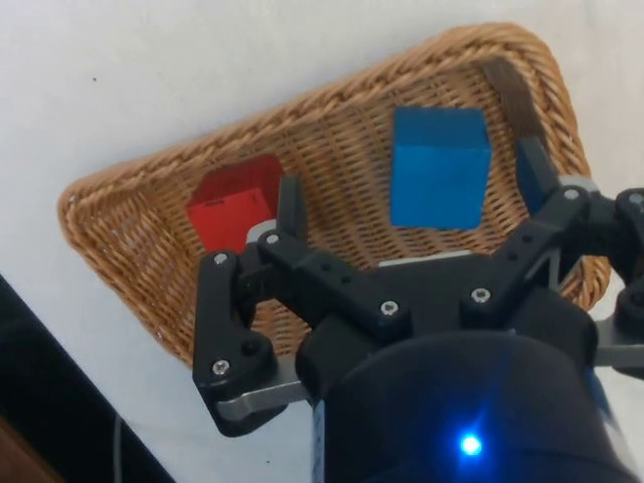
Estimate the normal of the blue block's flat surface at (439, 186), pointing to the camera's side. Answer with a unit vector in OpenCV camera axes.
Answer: [-0.16, 0.60, -0.78]
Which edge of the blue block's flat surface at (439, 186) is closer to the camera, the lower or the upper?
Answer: upper
